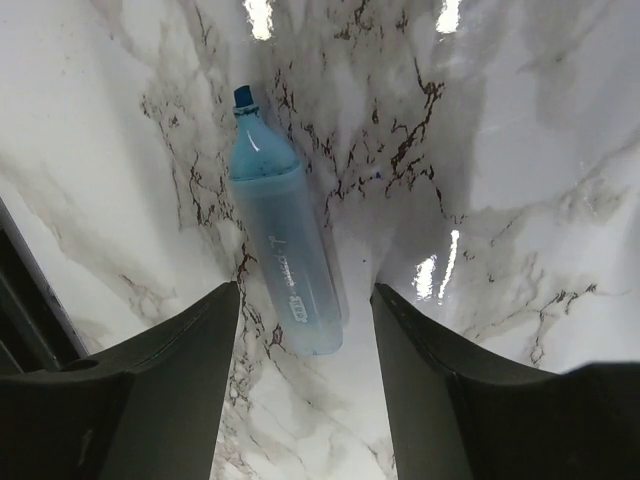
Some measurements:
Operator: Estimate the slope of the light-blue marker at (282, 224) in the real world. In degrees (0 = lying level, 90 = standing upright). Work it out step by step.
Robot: Ends: upper (240, 87); lower (322, 355)
Axis, lower to upper (right, down, forward): x=-0.21, y=-0.84, z=-0.49
Up: x=-0.13, y=0.55, z=-0.83
Result: 1 degree
